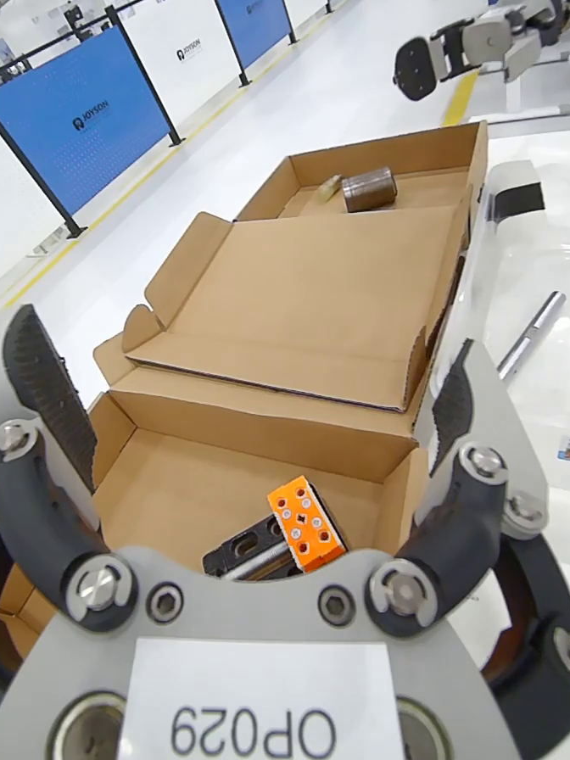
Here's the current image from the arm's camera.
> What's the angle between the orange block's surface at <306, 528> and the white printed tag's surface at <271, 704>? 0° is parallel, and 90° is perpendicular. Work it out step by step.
Normal (right, down, forward): x=-0.32, y=-0.62, z=-0.72
Other normal: x=0.07, y=-0.73, z=-0.68
Result: 24 degrees.
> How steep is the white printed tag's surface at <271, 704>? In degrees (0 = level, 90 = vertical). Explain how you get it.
Normal (right, down, forward): x=0.07, y=-0.73, z=-0.68
Up: x=-0.30, y=-0.60, z=-0.74
Result: 23 degrees.
